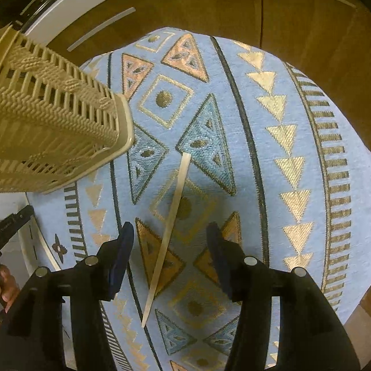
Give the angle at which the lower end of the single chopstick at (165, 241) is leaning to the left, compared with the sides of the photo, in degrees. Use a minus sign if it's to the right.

15

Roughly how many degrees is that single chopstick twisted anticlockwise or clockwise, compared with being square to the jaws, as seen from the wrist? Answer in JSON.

{"direction": "clockwise", "degrees": 14}

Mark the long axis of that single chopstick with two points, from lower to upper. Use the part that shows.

(142, 328) and (187, 153)

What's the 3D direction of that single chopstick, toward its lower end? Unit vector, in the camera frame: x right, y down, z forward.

x=-0.24, y=0.97, z=0.05

